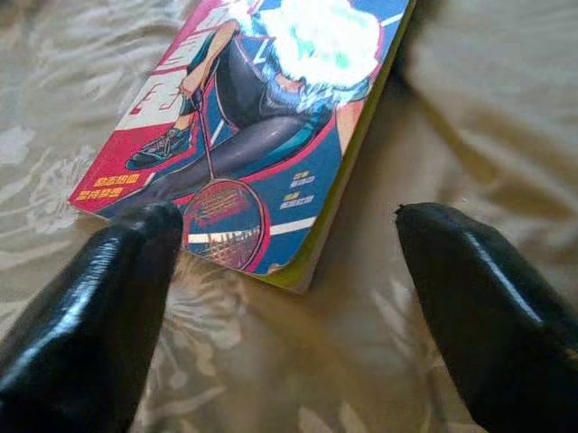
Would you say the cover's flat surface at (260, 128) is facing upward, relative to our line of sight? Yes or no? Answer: Yes.
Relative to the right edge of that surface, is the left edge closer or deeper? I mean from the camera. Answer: Deeper.
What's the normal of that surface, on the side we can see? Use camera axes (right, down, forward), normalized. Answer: x=-0.34, y=-0.43, z=-0.84
